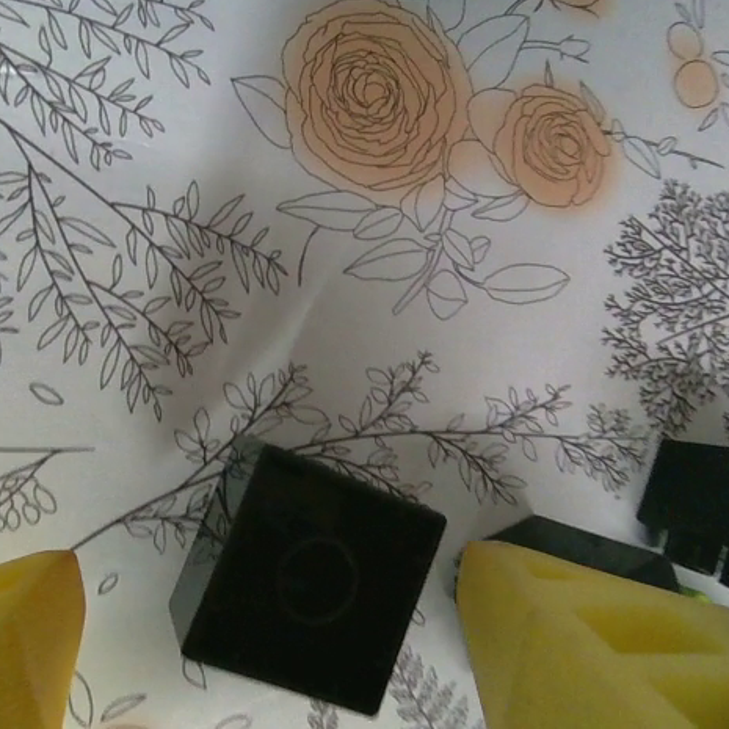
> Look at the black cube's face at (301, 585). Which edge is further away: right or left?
The right edge
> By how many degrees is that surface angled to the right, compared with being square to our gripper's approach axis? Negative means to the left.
17
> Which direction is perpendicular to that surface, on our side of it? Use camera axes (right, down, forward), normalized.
(0.40, -0.06, -0.92)
